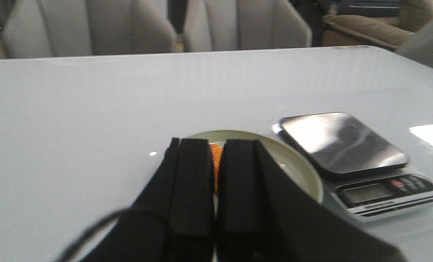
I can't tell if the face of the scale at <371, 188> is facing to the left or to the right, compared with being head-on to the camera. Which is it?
to the right
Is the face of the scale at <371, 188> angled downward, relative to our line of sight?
no
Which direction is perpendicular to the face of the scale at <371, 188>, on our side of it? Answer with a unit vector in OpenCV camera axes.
x=0.10, y=-0.79, z=-0.61
